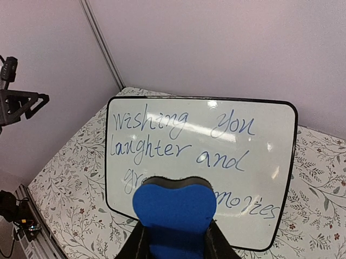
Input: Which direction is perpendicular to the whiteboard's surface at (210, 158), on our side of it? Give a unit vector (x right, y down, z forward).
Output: [-0.42, 0.02, -0.91]
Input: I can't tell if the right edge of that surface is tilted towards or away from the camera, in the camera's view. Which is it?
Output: Towards.
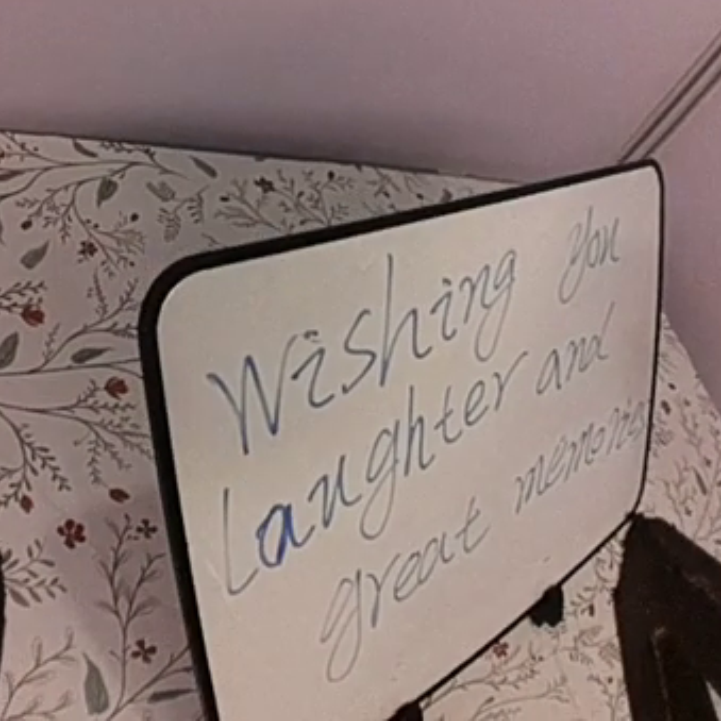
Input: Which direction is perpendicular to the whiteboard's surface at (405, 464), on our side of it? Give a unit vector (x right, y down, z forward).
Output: [0.69, 0.22, -0.69]
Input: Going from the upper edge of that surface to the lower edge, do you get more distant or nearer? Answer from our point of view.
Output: More distant.
